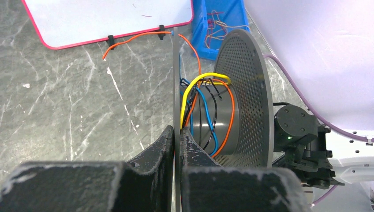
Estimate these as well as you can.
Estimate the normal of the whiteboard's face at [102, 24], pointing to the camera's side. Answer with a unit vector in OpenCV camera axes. (0.50, 0.35, -0.79)
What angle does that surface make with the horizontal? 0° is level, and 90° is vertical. 42°.
